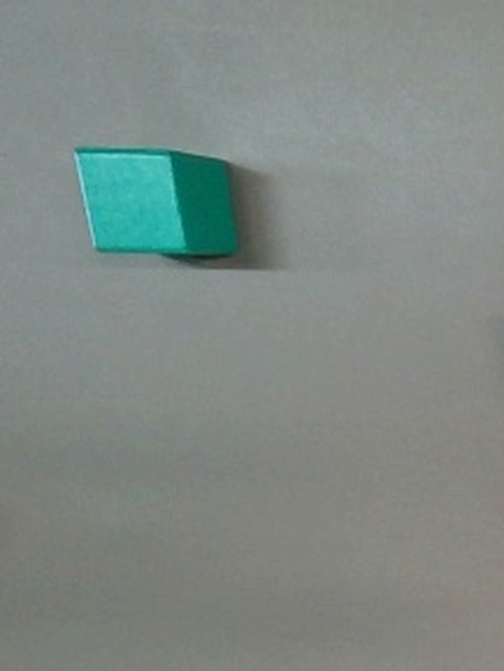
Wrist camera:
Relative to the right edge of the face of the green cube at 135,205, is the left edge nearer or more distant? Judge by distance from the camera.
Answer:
more distant
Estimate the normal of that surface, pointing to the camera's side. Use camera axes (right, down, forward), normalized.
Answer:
x=-0.43, y=0.11, z=-0.90
